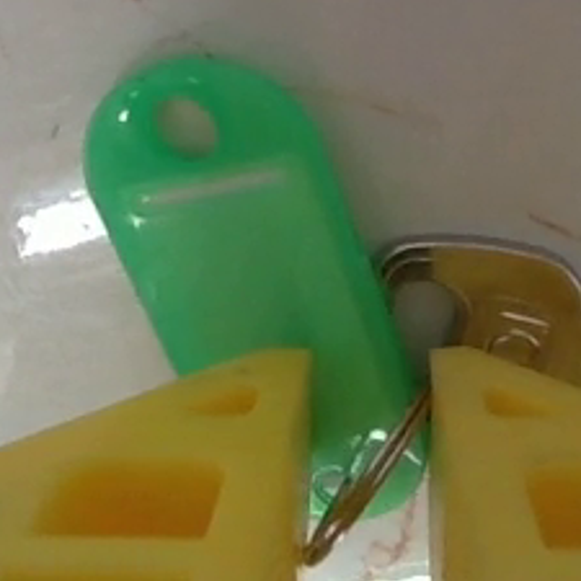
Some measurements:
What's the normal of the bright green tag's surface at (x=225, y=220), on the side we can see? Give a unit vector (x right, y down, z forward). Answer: (-0.13, 0.47, -0.87)
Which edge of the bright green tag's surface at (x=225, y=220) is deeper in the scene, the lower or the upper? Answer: Lower.
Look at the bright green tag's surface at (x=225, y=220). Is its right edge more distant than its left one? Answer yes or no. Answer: No.
